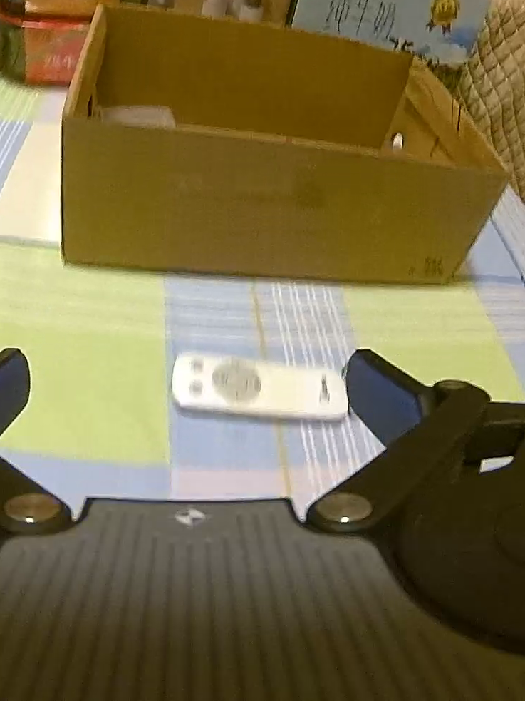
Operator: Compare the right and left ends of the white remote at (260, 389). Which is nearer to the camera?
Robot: the left end
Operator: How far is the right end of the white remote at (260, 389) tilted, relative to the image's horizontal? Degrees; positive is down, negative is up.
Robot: 8
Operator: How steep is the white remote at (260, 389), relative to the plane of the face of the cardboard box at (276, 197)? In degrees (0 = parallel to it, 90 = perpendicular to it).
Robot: 8°
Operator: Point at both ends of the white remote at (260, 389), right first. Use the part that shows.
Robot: (348, 399) and (171, 375)
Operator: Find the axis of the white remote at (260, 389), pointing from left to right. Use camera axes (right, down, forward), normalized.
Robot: x=0.96, y=0.16, z=0.21
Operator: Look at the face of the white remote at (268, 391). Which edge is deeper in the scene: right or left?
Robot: the right edge
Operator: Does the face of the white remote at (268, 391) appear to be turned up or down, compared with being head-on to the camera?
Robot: up
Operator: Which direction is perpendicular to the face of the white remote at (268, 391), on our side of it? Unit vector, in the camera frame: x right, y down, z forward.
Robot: x=0.27, y=-0.55, z=-0.79
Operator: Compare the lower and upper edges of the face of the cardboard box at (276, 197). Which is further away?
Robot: the lower edge
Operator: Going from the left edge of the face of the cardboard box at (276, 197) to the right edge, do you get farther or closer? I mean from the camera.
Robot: farther
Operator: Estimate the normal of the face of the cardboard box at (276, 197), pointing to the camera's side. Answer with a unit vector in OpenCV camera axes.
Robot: x=0.12, y=0.84, z=-0.53
